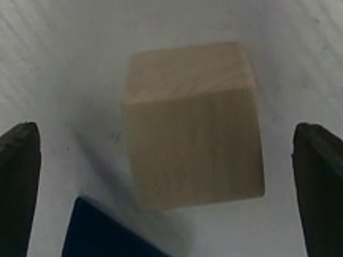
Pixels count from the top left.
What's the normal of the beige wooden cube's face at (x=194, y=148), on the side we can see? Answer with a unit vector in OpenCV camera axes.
x=-0.04, y=0.48, z=-0.88
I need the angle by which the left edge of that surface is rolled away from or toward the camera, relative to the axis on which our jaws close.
Away by 2 degrees.
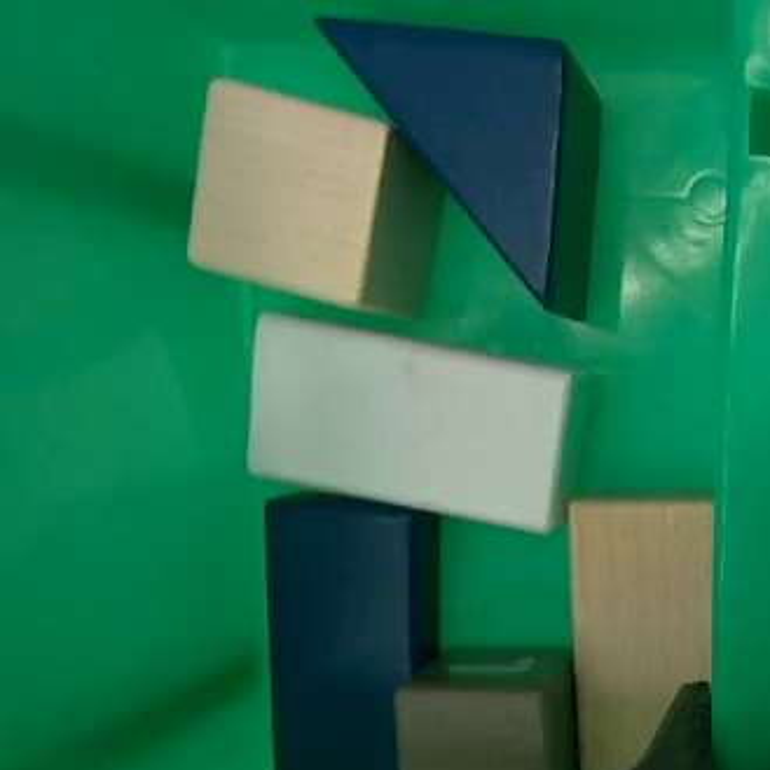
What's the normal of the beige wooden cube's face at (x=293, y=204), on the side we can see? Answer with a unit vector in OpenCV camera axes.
x=-0.46, y=-0.04, z=-0.89
